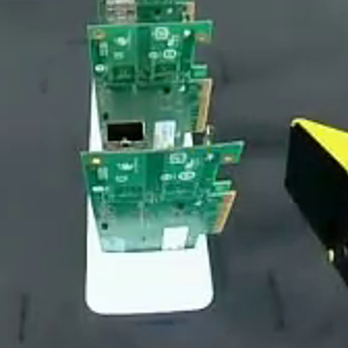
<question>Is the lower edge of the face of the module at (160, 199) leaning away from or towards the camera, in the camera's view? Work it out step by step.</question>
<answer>Normal (right, down, forward): x=0.07, y=0.86, z=-0.50
Result: Away from the camera</answer>
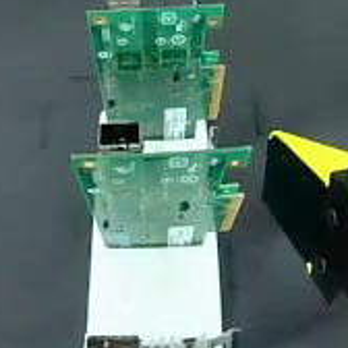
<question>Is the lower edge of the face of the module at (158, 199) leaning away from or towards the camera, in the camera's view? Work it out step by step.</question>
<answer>Normal (right, down, forward): x=0.04, y=0.91, z=-0.41
Result: Away from the camera</answer>
